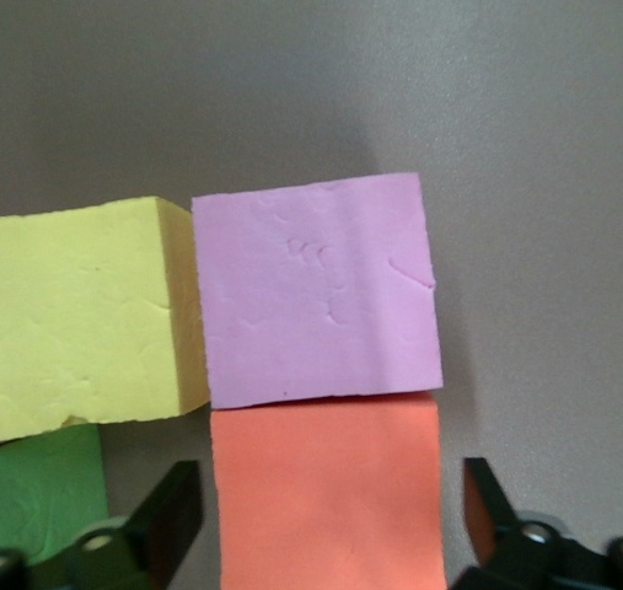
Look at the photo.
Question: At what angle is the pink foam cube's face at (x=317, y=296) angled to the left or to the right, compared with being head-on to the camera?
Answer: 7 deg left

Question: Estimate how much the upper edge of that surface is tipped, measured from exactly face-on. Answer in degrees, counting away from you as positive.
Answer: 4

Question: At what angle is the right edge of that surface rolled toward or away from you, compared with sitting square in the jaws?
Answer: 1 deg toward

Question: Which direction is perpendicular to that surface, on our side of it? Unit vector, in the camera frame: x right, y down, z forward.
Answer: (-0.13, -0.08, -0.99)

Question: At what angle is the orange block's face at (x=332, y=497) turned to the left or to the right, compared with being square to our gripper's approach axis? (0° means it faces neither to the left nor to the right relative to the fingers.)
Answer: 0 deg

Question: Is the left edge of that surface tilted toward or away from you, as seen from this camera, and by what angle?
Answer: 3 deg away

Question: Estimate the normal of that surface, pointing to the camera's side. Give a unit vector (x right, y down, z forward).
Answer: (-0.10, -0.05, -0.99)

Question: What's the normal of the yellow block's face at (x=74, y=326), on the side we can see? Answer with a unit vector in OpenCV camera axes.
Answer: (-0.10, -0.02, -0.99)

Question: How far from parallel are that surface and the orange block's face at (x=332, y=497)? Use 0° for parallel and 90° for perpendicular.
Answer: 1 deg

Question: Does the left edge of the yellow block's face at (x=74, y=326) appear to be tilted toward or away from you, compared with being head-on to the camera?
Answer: Away

